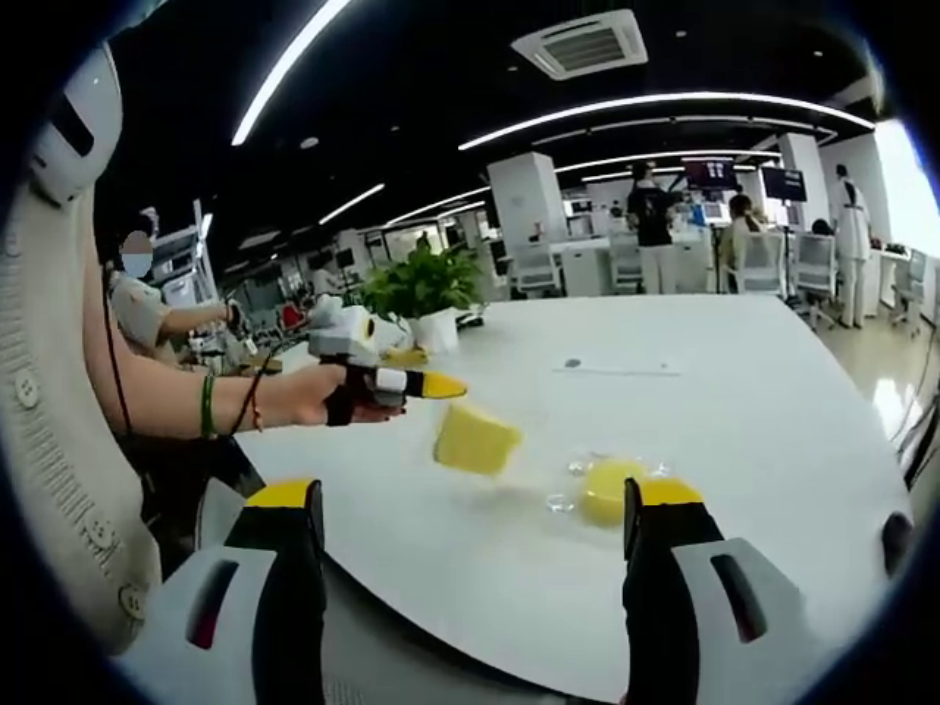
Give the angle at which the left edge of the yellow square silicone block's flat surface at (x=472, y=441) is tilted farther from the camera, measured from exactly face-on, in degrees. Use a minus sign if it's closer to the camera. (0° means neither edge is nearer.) -5
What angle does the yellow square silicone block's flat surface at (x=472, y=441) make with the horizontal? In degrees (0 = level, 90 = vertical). 64 degrees.
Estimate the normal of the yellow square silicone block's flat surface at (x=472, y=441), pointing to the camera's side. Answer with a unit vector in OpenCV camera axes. [0.07, -0.12, -0.99]
